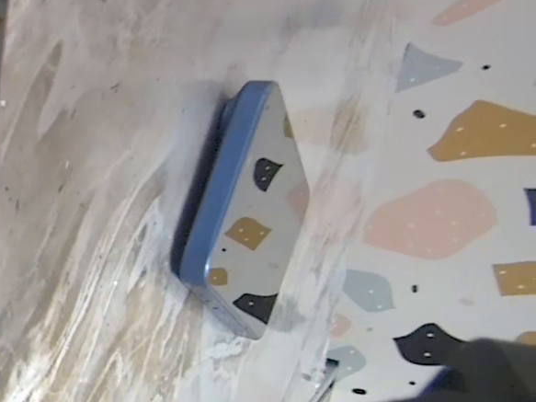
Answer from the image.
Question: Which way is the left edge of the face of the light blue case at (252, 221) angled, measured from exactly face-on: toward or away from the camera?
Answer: toward the camera

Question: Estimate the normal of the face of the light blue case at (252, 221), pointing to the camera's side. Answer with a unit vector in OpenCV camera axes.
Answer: x=0.96, y=0.20, z=-0.21

